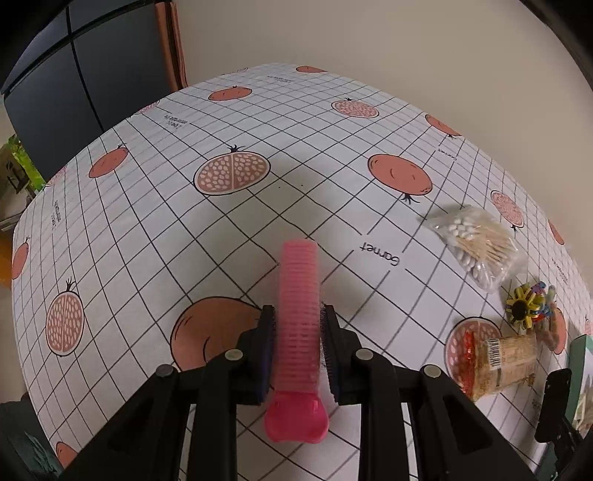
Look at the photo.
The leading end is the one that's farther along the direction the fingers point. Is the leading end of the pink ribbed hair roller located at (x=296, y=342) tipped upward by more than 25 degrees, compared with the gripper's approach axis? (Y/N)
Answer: Y
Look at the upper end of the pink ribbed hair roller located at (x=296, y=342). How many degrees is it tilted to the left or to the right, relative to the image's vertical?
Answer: right by 2 degrees
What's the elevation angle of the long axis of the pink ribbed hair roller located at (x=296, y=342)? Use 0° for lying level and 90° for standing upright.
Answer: 7 degrees
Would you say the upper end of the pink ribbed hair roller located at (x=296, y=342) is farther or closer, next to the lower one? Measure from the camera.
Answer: farther
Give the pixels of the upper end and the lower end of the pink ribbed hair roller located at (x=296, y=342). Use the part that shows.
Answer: (x=299, y=239) and (x=293, y=443)
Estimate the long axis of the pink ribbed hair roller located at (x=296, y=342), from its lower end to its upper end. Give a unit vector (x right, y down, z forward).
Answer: x=0.03, y=-0.77, z=0.63
